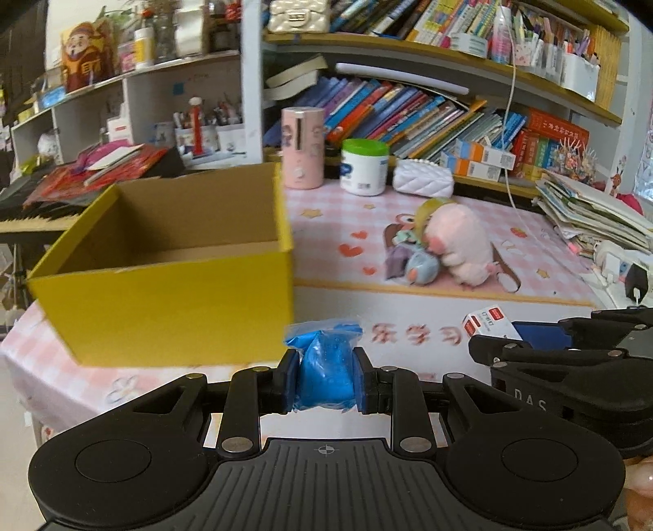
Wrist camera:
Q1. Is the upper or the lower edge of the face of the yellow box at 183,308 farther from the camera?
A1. Lower.

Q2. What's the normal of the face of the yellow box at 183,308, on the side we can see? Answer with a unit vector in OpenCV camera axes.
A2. [0.16, 0.59, -0.79]

